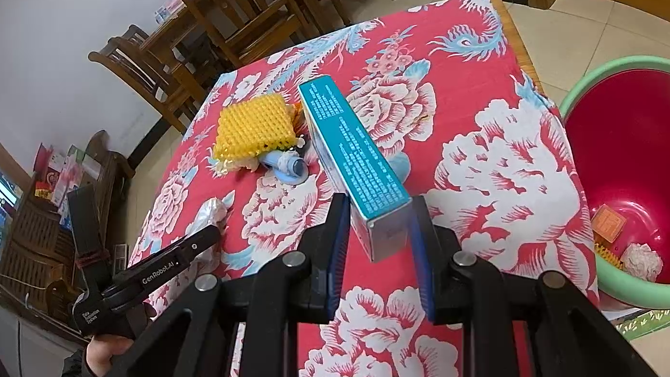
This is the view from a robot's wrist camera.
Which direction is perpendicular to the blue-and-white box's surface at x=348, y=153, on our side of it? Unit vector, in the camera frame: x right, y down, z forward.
x=-0.17, y=-0.51, z=-0.84

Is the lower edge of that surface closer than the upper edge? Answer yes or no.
Yes

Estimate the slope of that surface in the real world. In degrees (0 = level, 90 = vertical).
20°

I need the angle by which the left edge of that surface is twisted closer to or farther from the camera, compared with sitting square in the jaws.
3° farther

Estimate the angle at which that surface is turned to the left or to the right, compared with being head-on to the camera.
9° left

